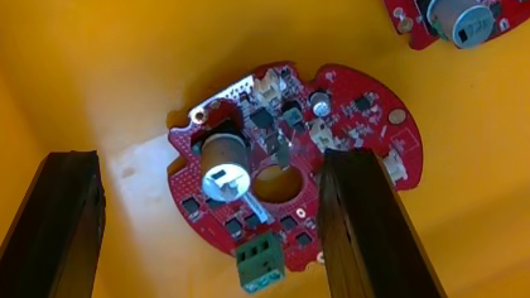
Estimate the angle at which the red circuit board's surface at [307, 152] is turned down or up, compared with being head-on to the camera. 42° down
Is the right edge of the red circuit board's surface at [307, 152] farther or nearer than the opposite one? Farther
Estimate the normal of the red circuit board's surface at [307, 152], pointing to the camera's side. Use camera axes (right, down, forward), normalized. [0.12, 0.65, -0.75]
